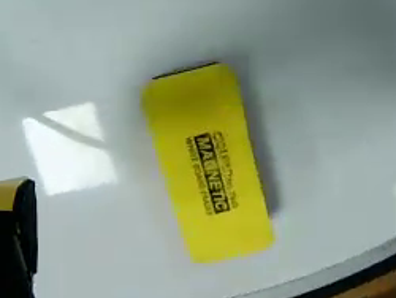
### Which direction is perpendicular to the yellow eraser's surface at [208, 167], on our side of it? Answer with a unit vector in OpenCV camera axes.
(0.01, 0.27, -0.96)

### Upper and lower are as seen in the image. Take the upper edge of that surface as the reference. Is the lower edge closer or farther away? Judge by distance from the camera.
farther away

